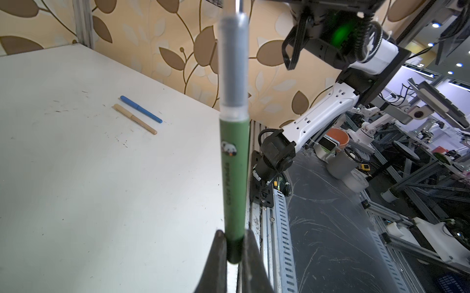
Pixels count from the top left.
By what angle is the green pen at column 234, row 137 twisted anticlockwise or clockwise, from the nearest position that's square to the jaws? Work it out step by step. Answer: Ends: upper column 232, row 2; lower column 237, row 263
Axis, lower to upper (right, down, forward): [-0.02, -0.92, -0.39]
Fingers: [-0.01, -0.45, 0.89]
Result: 1° anticlockwise
